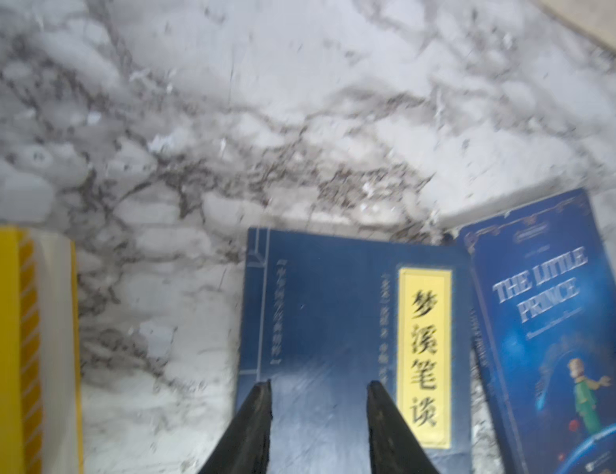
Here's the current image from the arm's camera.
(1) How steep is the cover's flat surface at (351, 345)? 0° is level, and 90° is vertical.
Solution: 9°
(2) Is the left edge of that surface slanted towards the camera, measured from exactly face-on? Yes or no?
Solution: yes
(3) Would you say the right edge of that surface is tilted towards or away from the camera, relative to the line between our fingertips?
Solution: away
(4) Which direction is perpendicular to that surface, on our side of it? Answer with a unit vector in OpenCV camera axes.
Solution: x=0.16, y=-0.16, z=-0.97
